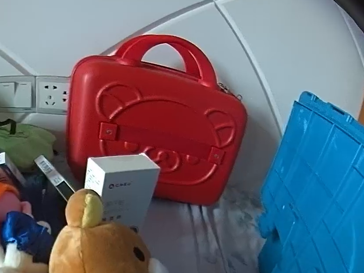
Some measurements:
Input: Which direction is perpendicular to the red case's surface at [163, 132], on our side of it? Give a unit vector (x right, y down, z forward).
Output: x=0.29, y=0.32, z=-0.90
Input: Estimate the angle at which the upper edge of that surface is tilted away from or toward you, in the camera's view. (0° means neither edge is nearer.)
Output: toward me by 18 deg
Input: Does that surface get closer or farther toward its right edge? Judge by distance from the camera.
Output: farther
